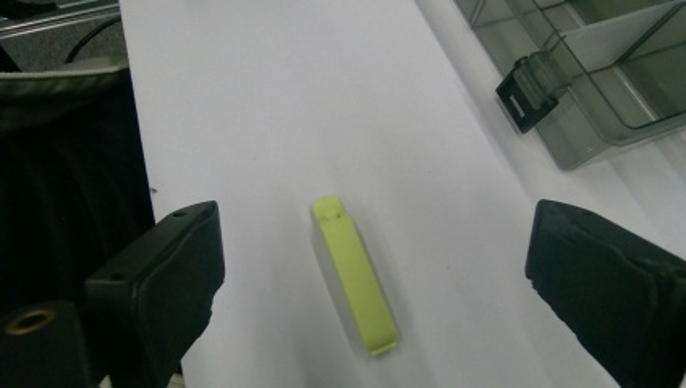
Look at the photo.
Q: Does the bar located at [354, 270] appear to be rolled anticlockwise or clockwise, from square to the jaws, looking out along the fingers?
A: anticlockwise
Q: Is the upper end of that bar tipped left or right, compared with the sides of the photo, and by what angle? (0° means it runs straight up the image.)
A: left by 22°
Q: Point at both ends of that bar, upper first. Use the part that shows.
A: [325, 197] and [387, 351]
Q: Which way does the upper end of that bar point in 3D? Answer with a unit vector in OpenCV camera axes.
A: (-0.37, -0.88, 0.31)
